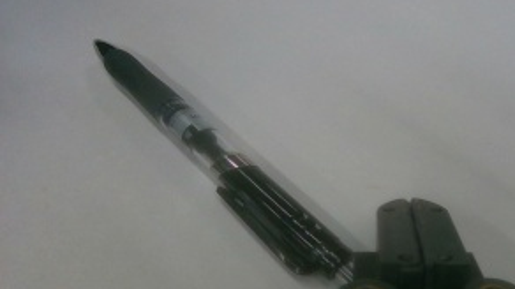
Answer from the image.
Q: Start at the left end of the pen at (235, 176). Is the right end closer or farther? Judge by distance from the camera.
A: Closer
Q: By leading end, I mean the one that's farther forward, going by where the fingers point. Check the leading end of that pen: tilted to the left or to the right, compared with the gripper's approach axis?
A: Left
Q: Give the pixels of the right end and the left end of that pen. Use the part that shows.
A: (344, 285) and (98, 40)
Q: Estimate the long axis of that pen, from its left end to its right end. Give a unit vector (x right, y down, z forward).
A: x=0.58, y=0.55, z=-0.61
